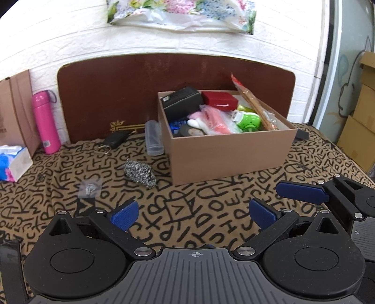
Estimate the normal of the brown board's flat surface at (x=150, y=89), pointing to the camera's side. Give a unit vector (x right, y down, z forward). x=0.25, y=0.53, z=-0.81
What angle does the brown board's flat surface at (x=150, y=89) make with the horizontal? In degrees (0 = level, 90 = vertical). 87°
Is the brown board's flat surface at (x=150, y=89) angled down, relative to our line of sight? yep
